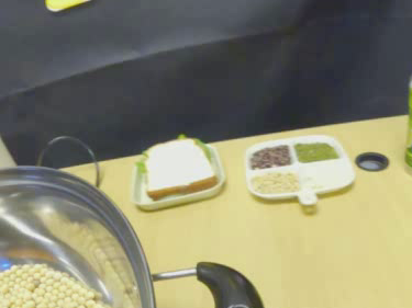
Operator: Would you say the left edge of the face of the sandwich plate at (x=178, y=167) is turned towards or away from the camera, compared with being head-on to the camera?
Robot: Away.
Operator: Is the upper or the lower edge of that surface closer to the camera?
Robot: Lower.
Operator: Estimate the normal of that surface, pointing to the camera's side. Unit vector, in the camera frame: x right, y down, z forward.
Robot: x=-0.17, y=-0.82, z=-0.55
